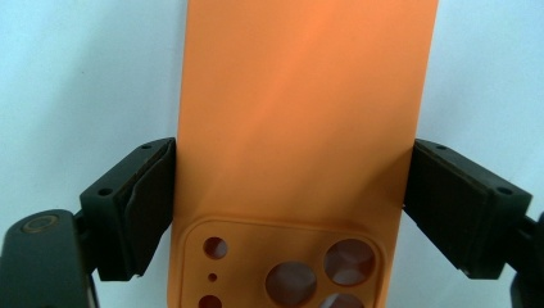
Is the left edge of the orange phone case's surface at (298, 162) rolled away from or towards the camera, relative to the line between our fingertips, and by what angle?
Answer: 0°
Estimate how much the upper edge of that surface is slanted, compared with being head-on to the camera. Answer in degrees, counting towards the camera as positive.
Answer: 7
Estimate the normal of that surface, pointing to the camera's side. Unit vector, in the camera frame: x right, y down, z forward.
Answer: [0.01, 0.09, -1.00]
